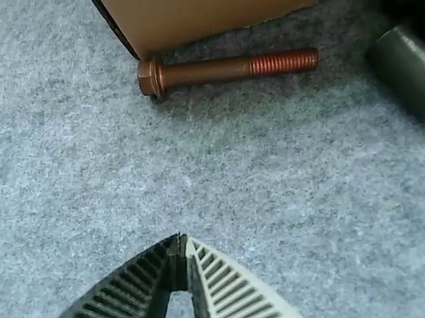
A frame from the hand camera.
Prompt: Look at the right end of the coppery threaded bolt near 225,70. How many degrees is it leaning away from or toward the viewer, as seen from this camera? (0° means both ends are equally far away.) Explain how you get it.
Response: Ends: right 318,57; left 138,81
Axis, left to right (right, down, forward): x=0.99, y=-0.10, z=-0.05
Result: 0 degrees

